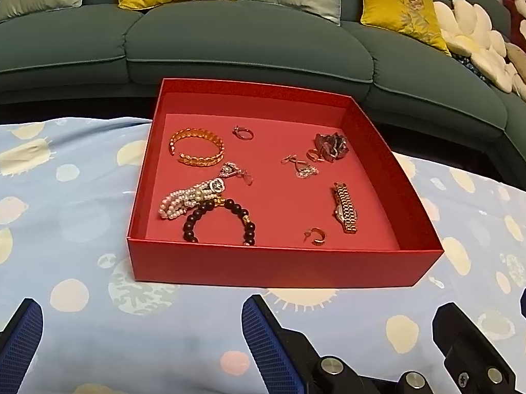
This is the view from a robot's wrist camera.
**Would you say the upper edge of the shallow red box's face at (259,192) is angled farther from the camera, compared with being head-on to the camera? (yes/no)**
yes

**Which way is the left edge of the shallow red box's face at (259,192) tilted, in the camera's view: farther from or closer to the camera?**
closer to the camera

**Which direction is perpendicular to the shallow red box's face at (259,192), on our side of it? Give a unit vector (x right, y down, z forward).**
x=0.20, y=-0.71, z=-0.67

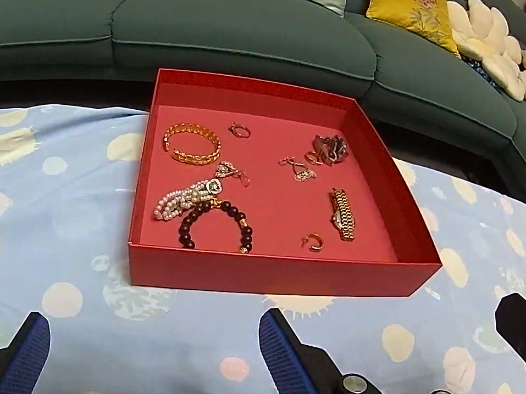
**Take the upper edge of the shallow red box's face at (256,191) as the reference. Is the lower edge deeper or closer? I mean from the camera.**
closer

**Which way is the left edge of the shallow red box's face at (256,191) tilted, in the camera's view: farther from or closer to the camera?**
closer to the camera

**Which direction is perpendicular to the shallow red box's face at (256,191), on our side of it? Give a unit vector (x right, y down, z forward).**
x=0.27, y=-0.68, z=-0.68

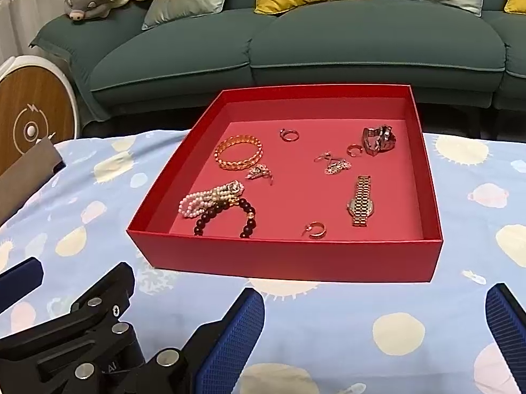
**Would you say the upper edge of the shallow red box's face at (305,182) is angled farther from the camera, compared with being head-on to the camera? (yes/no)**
yes

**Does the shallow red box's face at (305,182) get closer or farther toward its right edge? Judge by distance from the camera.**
closer

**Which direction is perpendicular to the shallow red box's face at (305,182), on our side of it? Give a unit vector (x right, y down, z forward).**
x=-0.21, y=-0.72, z=-0.66

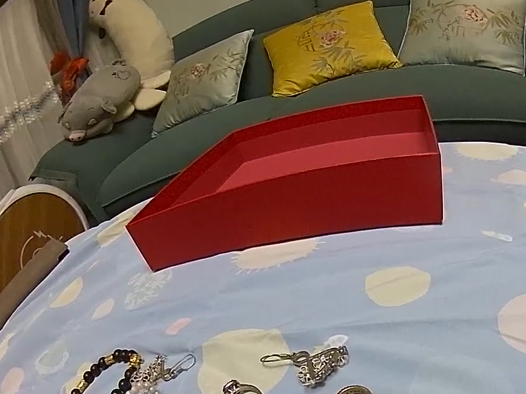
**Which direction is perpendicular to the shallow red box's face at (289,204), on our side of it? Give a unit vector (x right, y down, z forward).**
x=-0.30, y=0.45, z=-0.84

